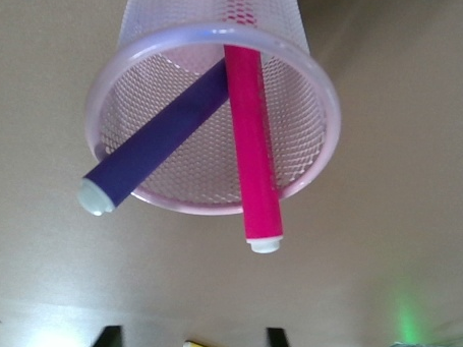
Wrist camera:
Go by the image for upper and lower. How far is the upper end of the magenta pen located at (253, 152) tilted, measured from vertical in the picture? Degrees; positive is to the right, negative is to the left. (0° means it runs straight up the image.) -8
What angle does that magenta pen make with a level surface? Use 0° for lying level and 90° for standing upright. 55 deg.
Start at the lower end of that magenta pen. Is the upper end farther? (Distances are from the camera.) Yes.
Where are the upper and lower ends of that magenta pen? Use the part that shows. (239, 45) and (266, 253)
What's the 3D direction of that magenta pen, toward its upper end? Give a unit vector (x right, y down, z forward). x=-0.13, y=-0.99, z=0.10
